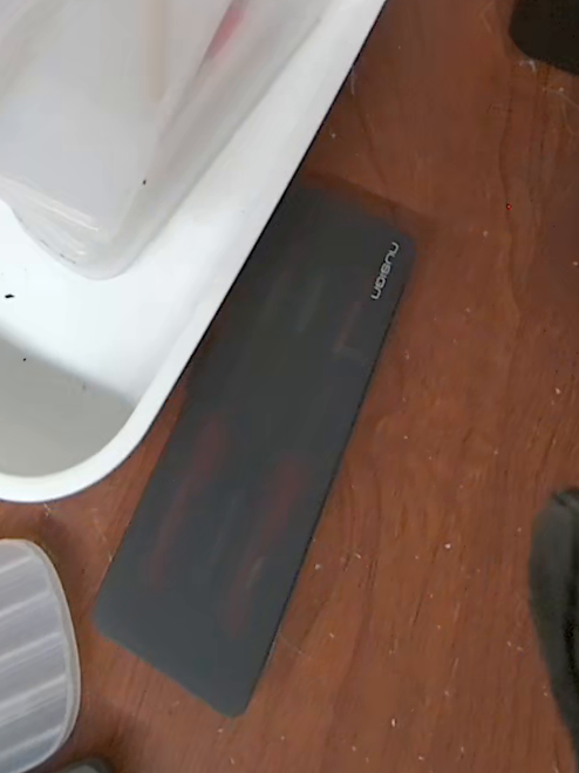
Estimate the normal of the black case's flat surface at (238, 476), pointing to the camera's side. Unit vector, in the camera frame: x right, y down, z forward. x=0.01, y=-0.18, z=-0.98
